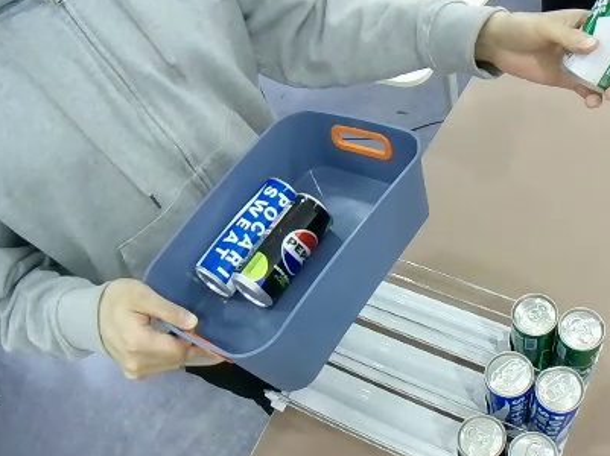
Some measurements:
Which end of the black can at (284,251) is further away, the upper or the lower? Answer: The upper end.
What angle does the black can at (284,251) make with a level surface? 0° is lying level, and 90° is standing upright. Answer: 1°.
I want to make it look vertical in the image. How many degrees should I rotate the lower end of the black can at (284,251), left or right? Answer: Turn it right by 38°.
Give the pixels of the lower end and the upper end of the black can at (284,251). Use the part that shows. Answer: (248,299) and (321,204)
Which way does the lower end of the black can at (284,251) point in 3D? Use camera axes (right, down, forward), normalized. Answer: (-0.58, 0.73, -0.35)
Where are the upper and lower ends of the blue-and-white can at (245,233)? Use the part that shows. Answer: (286,183) and (205,284)
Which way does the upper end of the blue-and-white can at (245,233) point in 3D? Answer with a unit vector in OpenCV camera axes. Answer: (0.56, -0.72, 0.40)
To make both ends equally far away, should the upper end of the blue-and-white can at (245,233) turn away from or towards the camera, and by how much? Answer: Turn it towards the camera by 20°.
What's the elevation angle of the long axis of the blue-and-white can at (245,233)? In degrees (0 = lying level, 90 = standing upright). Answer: 3°.
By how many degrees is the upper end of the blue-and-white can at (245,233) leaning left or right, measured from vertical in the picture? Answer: Right by 39°.
